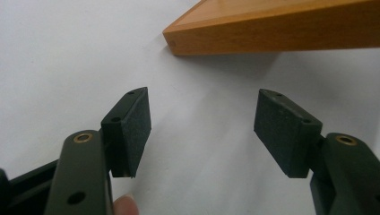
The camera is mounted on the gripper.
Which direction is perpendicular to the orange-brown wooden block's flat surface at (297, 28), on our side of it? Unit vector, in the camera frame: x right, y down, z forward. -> (-0.62, 0.65, -0.45)
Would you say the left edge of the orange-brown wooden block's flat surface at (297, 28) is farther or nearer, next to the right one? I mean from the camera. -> farther
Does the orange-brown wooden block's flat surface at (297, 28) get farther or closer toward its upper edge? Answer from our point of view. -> closer
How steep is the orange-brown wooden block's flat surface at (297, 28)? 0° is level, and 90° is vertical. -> 90 degrees
